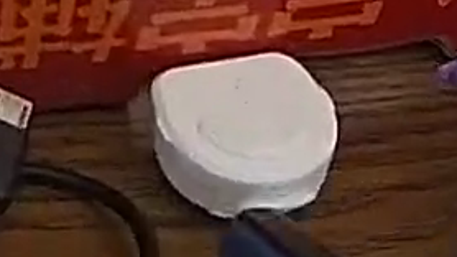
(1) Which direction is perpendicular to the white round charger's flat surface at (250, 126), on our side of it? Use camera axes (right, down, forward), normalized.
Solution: x=0.20, y=-0.67, z=-0.72
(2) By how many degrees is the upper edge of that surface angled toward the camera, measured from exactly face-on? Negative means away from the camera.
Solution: -43
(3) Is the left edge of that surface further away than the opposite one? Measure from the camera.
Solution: No.
